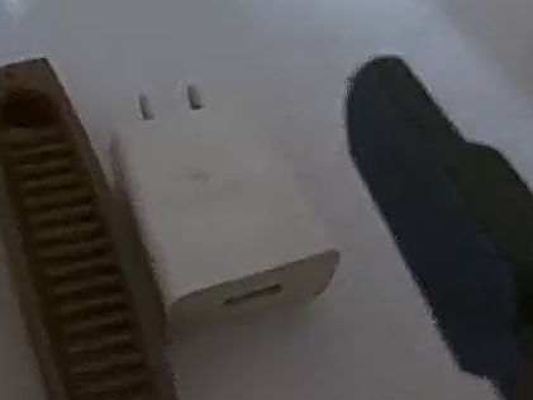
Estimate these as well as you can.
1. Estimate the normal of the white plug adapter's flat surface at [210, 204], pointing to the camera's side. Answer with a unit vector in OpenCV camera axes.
(0.10, -0.59, -0.80)
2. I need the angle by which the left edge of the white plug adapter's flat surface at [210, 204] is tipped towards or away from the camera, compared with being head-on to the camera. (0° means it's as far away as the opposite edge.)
4 degrees towards the camera.
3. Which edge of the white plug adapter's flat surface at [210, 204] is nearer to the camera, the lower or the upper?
The lower edge.
